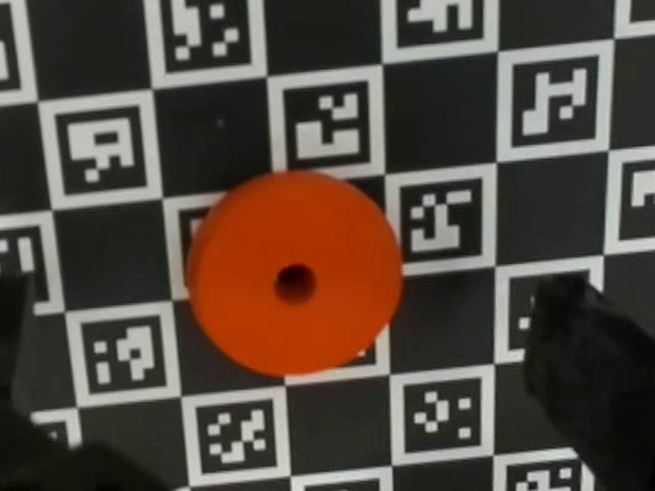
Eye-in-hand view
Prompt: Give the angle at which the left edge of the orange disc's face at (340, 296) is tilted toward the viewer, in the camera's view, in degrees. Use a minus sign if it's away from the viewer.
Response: 14

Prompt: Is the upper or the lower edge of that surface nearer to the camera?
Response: The upper edge.

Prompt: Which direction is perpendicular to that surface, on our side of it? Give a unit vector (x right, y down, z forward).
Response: x=0.22, y=0.30, z=-0.93

